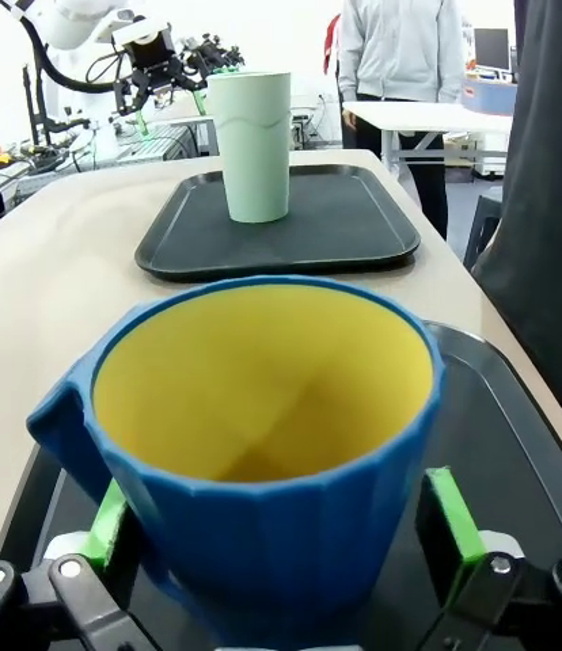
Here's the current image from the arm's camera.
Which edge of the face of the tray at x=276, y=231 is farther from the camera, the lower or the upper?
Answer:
Upper.
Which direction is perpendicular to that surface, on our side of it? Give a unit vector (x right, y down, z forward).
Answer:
x=-0.06, y=-0.85, z=-0.53
